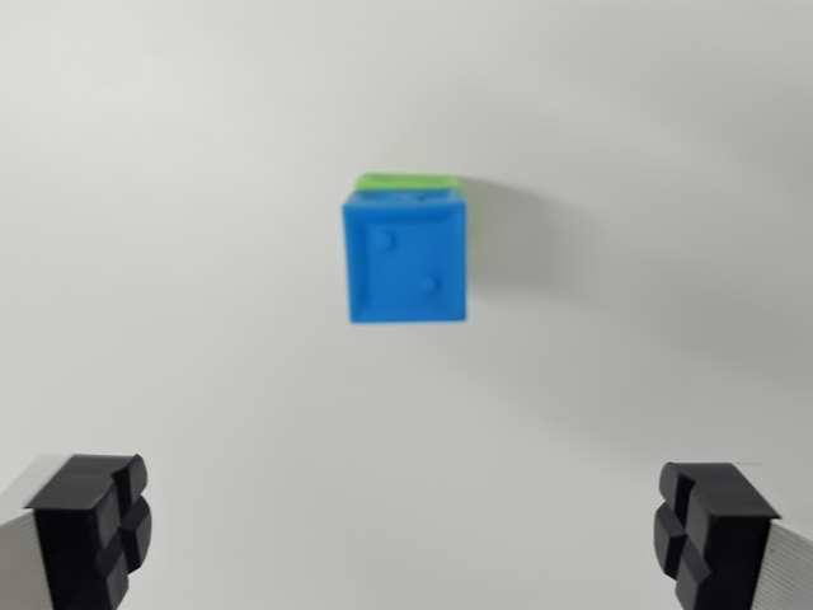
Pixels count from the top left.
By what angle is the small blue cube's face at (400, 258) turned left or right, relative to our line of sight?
left by 1°
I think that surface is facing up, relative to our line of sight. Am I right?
no
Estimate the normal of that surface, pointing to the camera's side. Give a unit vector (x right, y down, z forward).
[0.00, 0.26, -0.97]
